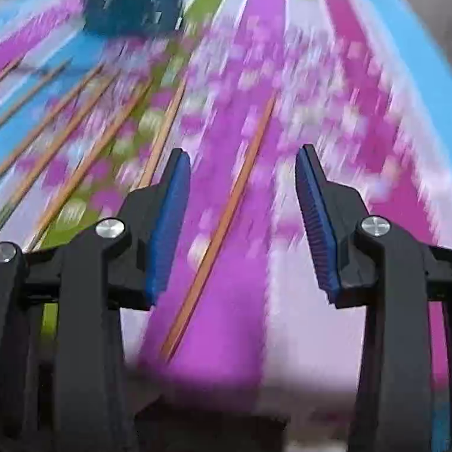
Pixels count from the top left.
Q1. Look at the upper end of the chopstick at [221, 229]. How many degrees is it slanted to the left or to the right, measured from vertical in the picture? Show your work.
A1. Ends: upper [275, 93]; lower [165, 360]
Result: 22 degrees right.

